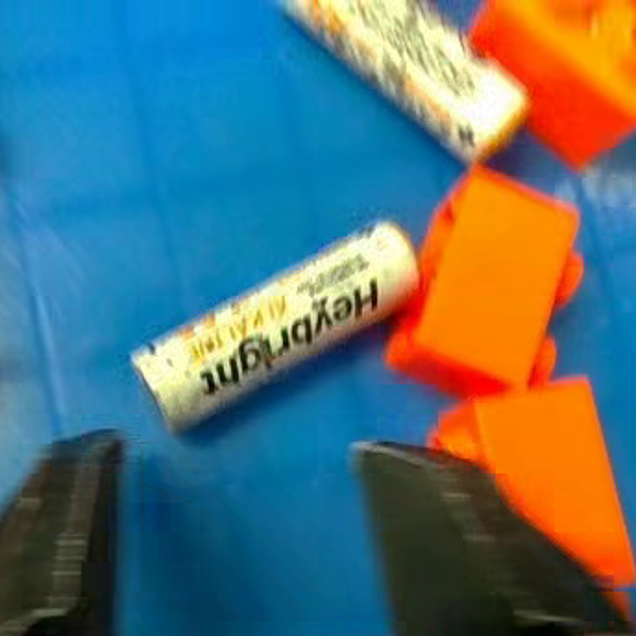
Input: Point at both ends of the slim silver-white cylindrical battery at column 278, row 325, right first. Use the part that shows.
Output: column 414, row 250 and column 151, row 396
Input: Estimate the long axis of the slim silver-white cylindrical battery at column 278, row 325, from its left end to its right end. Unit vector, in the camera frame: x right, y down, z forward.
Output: x=0.82, y=-0.45, z=0.35
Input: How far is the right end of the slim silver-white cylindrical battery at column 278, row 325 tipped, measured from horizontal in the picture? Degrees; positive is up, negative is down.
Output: 29
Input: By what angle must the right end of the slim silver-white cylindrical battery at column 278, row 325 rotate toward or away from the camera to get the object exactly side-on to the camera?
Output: Turn it toward the camera by 18 degrees.
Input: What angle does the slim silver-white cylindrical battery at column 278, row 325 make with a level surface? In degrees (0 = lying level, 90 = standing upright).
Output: 1 degree.
